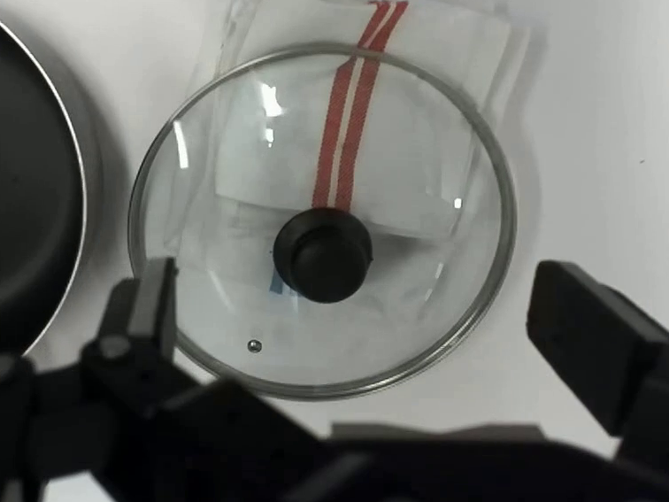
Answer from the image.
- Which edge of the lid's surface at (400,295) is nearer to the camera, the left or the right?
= The left edge.
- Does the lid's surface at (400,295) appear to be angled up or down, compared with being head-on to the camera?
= Down.
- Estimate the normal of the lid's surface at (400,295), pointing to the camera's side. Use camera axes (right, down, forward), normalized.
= [0.15, 0.35, -0.92]
